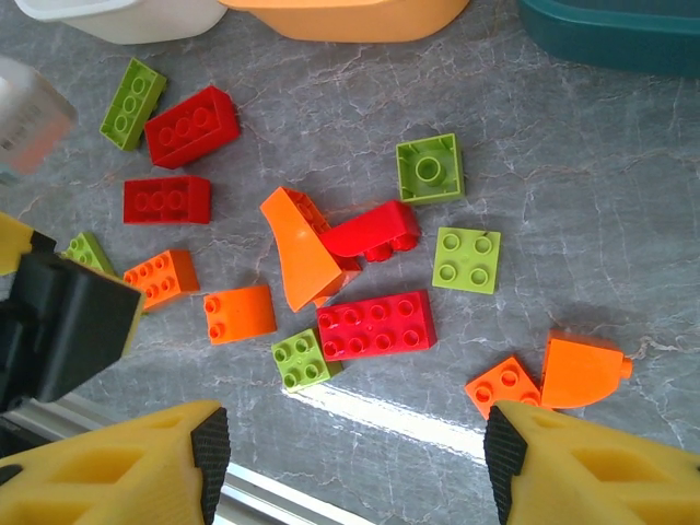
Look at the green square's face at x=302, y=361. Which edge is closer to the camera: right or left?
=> the right edge
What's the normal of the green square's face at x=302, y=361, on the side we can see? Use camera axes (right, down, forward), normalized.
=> x=-0.38, y=-0.04, z=-0.92
